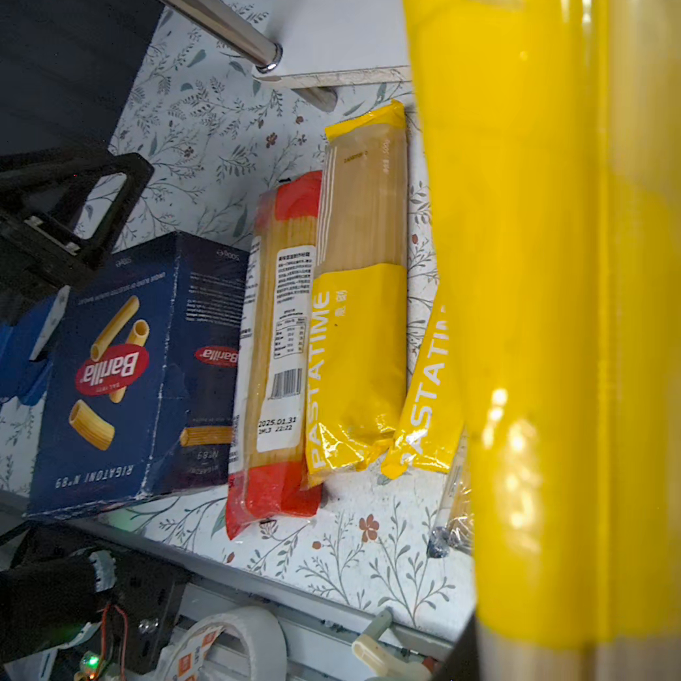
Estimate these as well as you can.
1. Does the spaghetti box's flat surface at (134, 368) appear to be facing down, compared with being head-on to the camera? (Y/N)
N
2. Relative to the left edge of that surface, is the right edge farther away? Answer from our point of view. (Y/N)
N
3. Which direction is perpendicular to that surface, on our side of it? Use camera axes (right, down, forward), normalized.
[-0.73, -0.12, -0.67]
